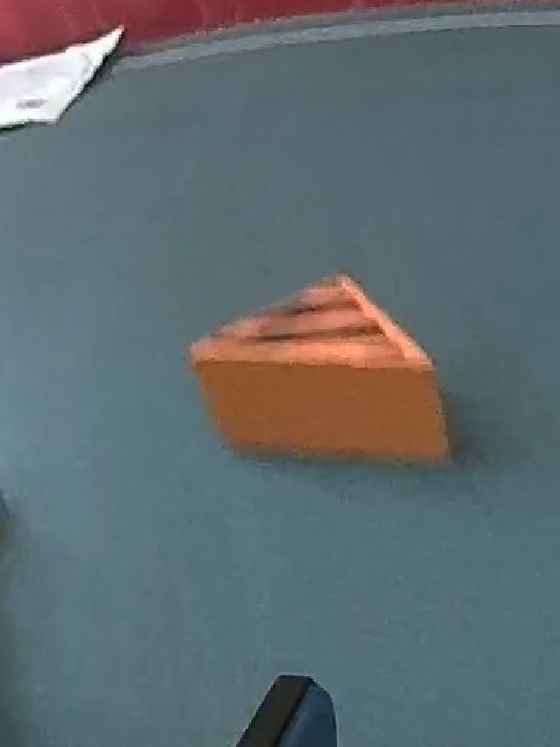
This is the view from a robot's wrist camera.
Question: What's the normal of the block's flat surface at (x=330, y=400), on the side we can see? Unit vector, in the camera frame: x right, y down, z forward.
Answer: (-0.39, 0.62, -0.68)

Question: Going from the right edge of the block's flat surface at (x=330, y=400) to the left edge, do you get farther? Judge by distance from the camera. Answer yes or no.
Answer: Yes

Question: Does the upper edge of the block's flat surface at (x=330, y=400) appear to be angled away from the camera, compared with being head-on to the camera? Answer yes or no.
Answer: No

